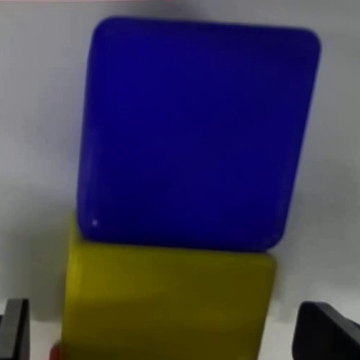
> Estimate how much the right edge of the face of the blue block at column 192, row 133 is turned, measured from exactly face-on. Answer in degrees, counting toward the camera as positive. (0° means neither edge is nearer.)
-12
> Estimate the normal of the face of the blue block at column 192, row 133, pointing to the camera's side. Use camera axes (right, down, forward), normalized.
(0.19, 0.16, -0.97)
